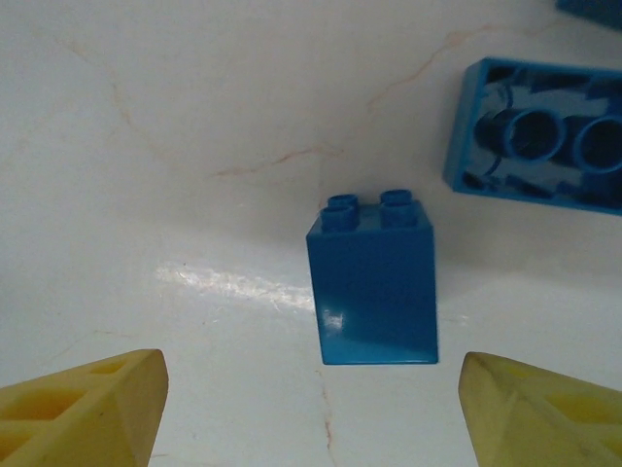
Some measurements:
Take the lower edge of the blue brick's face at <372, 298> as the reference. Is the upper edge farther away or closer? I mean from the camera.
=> Closer
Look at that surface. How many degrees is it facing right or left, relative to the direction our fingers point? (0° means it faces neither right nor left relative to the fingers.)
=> Left by 11°
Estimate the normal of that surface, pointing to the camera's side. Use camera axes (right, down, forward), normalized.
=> (-0.19, 0.28, -0.94)
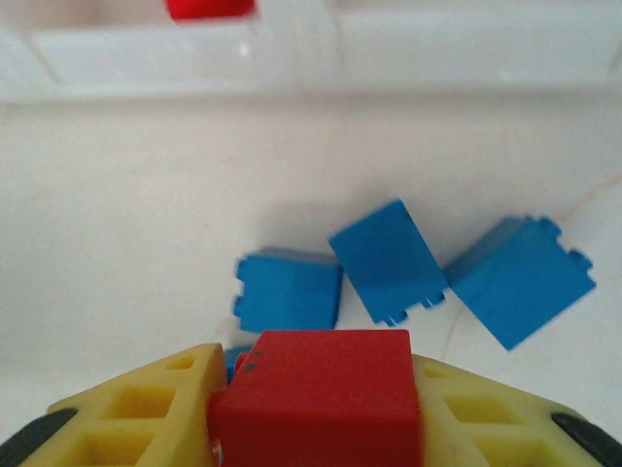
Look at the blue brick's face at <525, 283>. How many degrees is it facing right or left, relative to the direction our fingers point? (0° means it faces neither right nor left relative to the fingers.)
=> Left by 10°
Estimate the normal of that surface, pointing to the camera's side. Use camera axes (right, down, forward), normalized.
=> (-0.17, 0.08, -0.98)
